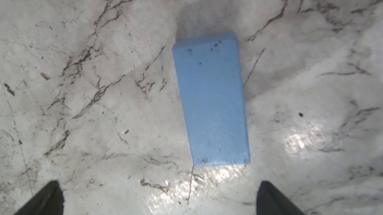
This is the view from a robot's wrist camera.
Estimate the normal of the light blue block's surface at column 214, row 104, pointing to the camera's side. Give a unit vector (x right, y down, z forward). [-0.10, 0.47, -0.88]
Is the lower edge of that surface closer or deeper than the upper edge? Deeper.
